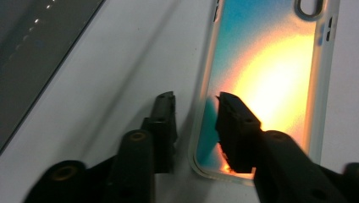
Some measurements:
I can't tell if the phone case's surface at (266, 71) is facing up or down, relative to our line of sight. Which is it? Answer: up
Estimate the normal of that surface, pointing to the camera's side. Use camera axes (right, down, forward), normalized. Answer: x=0.04, y=-0.13, z=-0.99
